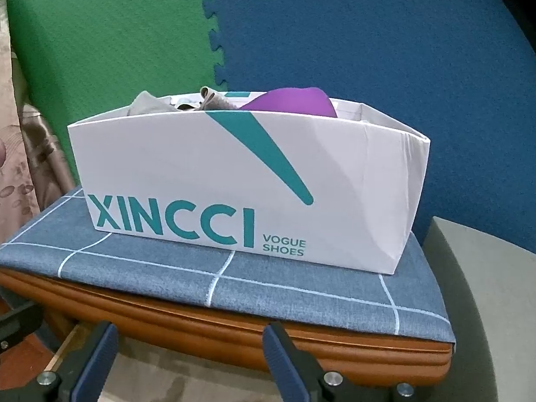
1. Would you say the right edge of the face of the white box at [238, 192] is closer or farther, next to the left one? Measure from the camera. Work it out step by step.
Normal (right, down, forward): x=-0.15, y=0.46, z=-0.88
Result: closer
